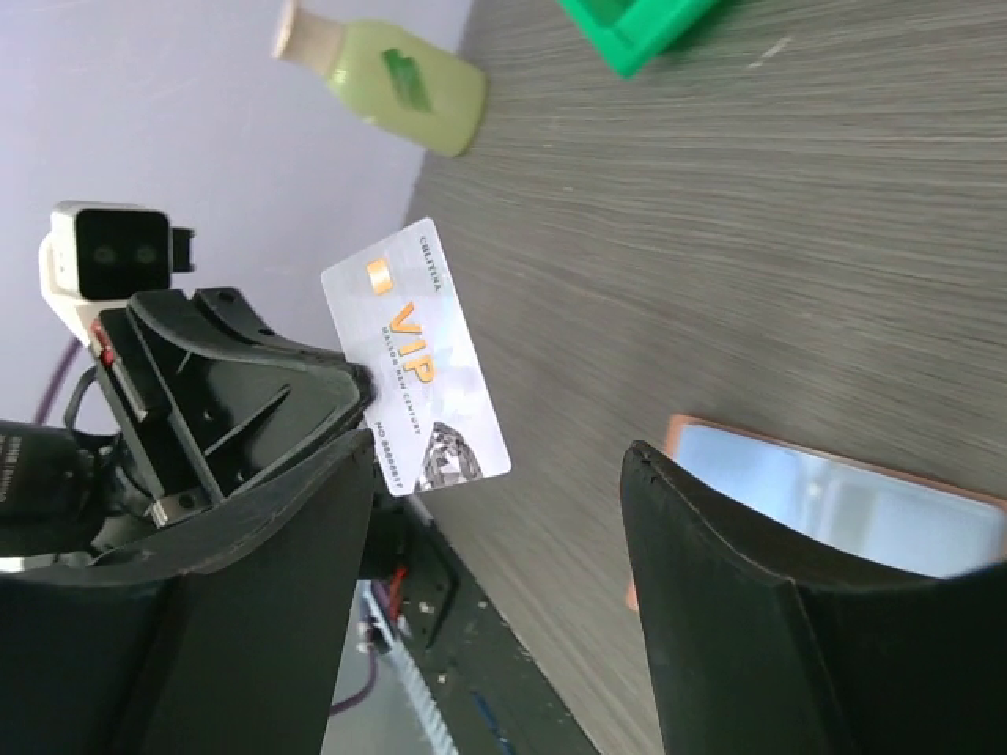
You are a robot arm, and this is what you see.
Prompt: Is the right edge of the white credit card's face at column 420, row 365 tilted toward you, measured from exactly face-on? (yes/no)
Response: Yes.

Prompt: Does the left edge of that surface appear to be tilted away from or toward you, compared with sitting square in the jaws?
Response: Away from me.

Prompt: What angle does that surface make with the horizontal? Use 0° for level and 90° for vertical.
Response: 34°.

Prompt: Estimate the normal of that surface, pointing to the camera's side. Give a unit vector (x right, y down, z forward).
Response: (-0.42, 0.07, -0.91)

